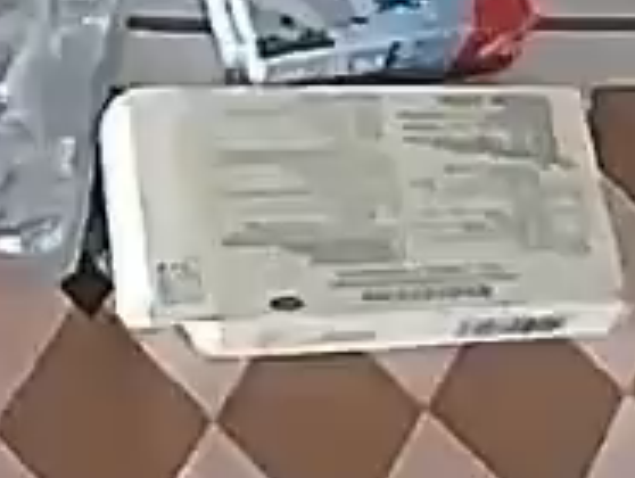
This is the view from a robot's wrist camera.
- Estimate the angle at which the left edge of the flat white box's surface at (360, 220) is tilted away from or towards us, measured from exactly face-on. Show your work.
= Normal (right, down, forward): x=0.22, y=-0.38, z=-0.90
Result: 15 deg towards
